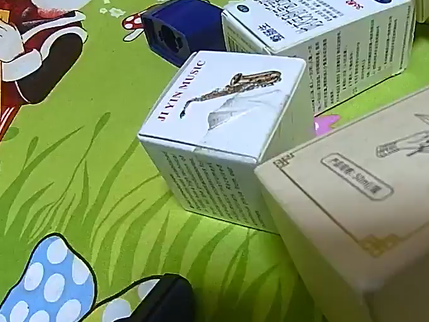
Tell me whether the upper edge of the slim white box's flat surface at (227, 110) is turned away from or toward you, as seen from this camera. away
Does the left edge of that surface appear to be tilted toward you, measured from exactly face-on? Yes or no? no
